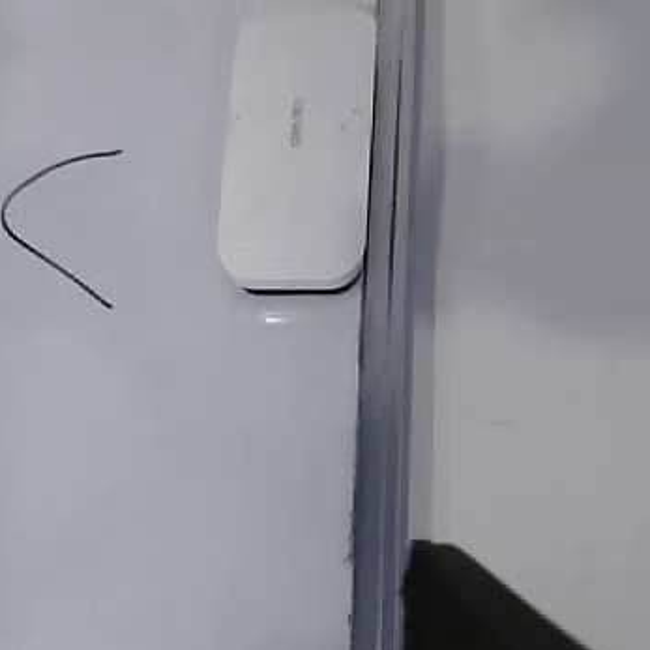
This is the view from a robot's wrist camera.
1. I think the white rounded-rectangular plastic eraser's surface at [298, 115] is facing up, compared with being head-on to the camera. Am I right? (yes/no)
yes
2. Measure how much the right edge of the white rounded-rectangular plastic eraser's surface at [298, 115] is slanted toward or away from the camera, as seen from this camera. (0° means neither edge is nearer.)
toward the camera by 9°
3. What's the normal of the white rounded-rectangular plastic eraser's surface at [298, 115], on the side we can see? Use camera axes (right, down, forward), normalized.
x=-0.09, y=-0.43, z=-0.90
